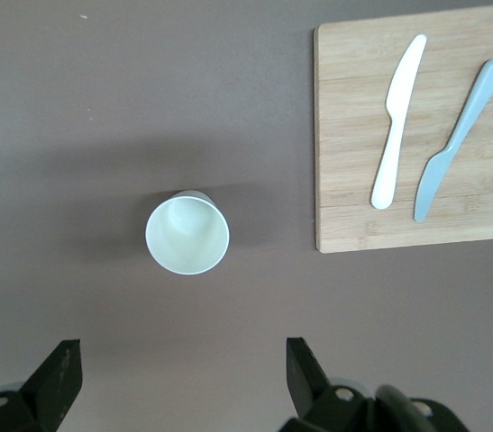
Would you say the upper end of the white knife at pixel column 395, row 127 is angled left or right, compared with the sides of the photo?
Right
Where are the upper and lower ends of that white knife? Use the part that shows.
column 411, row 35 and column 381, row 208
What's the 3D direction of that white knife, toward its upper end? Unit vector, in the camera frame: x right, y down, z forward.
(0.08, -0.97, -0.22)
